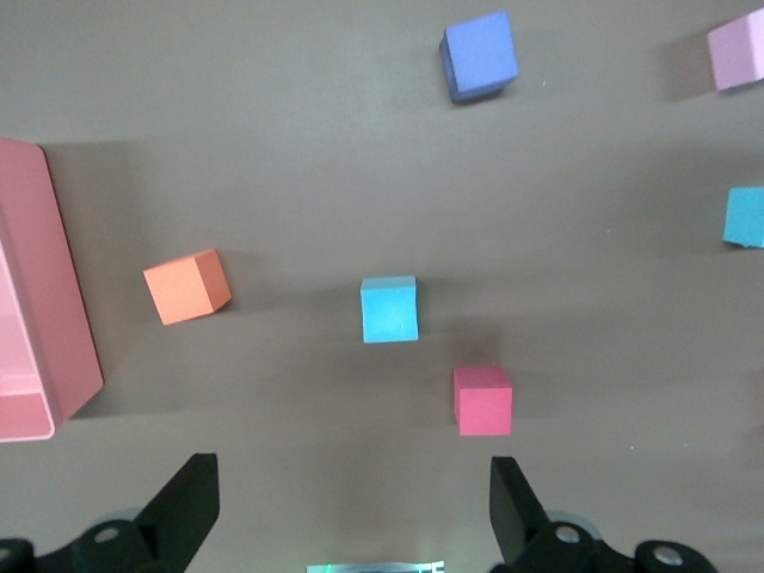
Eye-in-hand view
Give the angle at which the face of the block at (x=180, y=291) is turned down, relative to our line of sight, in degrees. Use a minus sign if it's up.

13

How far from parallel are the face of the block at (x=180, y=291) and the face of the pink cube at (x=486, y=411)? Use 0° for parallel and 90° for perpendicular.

9°

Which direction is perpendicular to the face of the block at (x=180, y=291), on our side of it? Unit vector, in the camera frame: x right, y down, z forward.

(0.00, 0.20, -0.98)

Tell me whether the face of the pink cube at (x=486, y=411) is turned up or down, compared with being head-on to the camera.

down

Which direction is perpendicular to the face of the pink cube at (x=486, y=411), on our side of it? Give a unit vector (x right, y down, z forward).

(-0.01, 0.35, -0.94)

